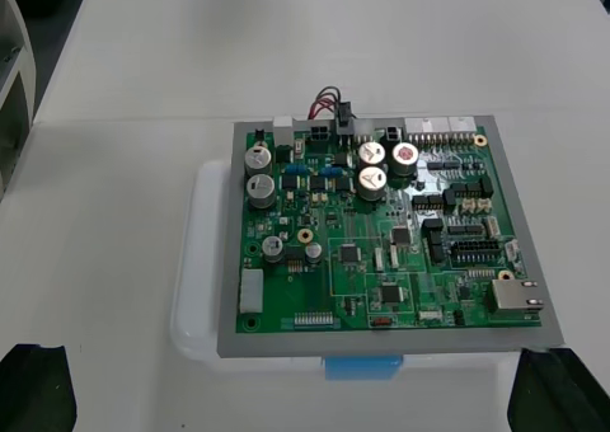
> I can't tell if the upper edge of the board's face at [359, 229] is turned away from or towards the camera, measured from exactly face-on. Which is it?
Away.
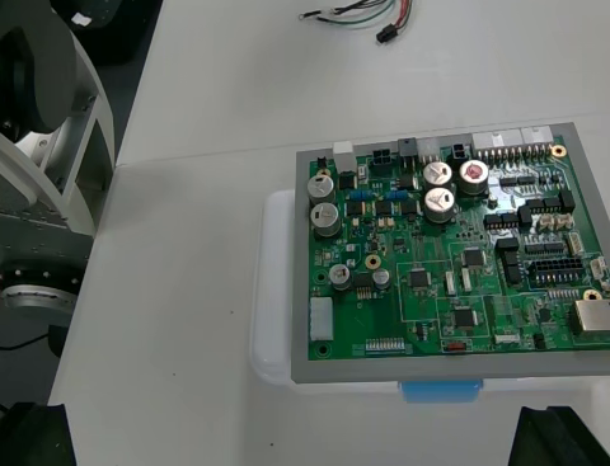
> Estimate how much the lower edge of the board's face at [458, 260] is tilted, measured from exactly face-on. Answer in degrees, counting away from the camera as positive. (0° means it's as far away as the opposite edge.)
-23
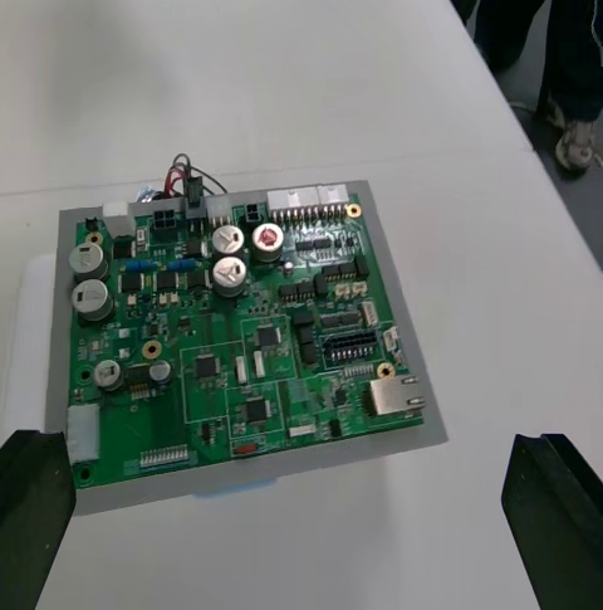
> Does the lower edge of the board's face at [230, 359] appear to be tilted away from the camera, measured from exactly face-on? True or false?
False.
